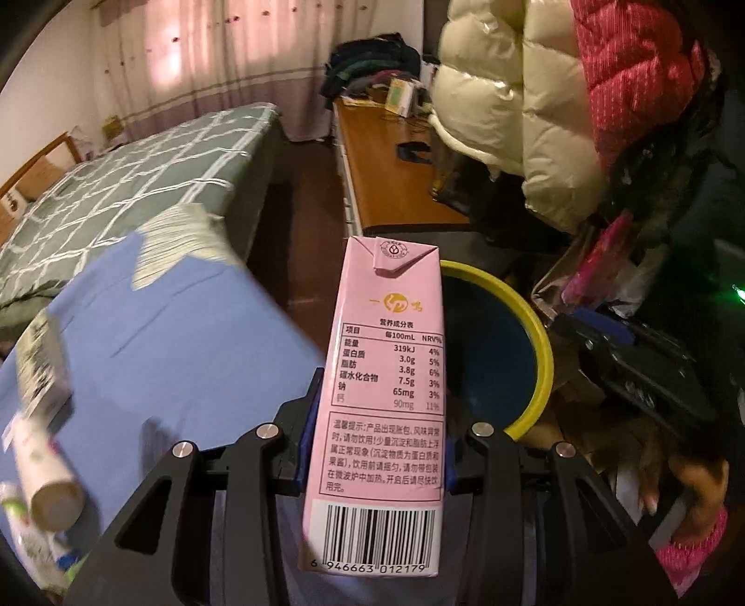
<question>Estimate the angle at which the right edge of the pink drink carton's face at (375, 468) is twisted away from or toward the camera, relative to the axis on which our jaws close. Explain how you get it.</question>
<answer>Normal (right, down, forward): x=0.06, y=-0.63, z=-0.78
Line between the fingertips: x=1.00, y=0.01, z=0.02
Result: Away from the camera by 2 degrees.</answer>
